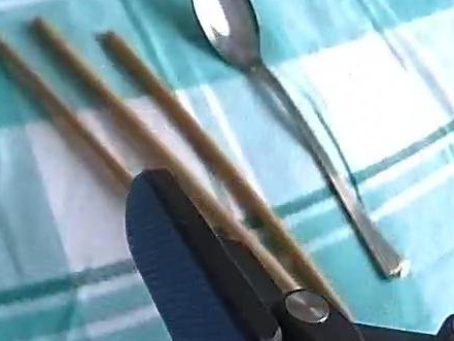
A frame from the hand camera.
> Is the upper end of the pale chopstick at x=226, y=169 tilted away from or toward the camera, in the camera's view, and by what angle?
away by 7 deg
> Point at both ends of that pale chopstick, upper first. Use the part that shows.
x=104, y=31 and x=339, y=311
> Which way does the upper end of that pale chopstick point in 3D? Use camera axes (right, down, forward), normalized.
(-0.66, -0.74, 0.11)
